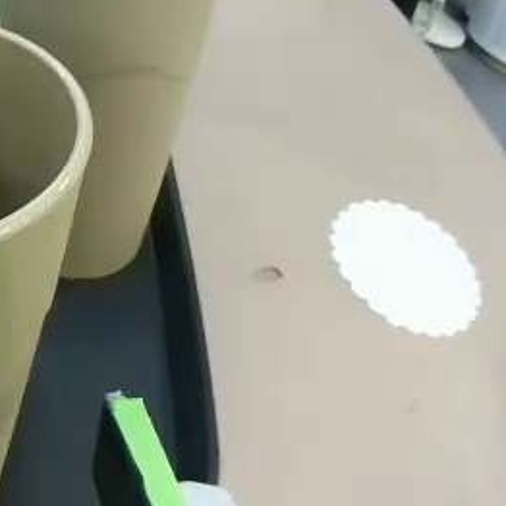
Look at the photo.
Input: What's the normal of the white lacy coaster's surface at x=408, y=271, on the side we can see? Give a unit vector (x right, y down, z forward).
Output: [0.30, -0.69, -0.66]
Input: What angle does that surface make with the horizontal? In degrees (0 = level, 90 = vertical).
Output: 0°.
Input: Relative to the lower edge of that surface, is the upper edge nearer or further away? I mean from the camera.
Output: Further away.
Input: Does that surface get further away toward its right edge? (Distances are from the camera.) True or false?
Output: True.
